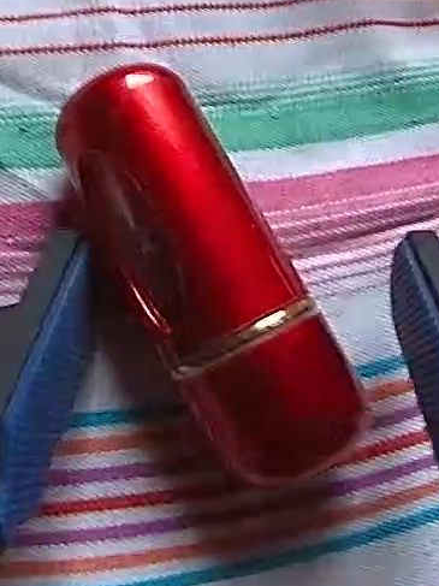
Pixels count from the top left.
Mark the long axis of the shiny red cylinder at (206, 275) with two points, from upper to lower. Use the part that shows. (101, 75) and (319, 470)
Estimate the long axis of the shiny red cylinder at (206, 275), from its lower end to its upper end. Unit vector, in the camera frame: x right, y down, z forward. x=-0.48, y=-0.88, z=0.06
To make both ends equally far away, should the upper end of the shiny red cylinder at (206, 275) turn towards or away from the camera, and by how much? Turn it towards the camera by 6°.
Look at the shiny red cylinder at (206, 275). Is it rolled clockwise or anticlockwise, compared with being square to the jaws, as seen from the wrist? Anticlockwise.
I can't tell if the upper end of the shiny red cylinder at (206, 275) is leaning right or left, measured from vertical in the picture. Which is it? Left.
